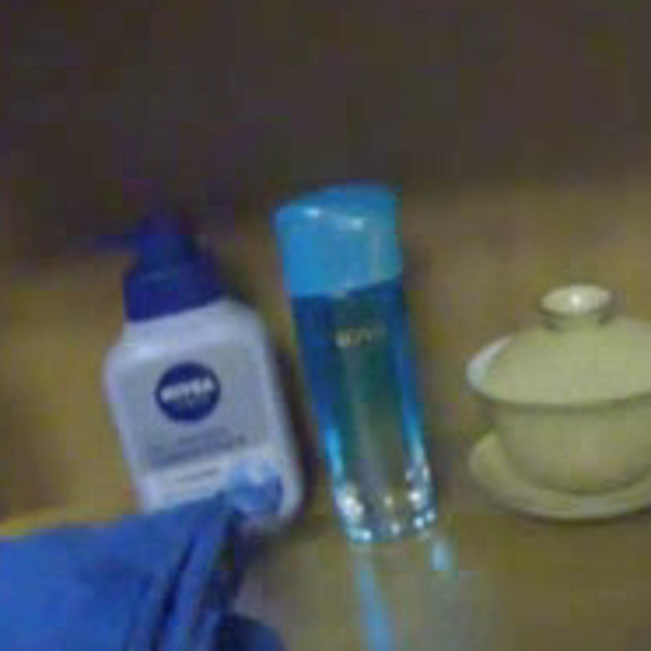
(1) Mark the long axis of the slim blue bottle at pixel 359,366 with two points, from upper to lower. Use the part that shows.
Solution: 335,188 and 396,543
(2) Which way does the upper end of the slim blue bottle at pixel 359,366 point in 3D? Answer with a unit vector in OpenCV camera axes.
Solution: [-0.18, -0.92, -0.35]
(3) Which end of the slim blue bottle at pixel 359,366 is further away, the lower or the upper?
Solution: the lower end
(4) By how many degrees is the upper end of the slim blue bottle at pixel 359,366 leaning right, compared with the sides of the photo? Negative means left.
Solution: -10
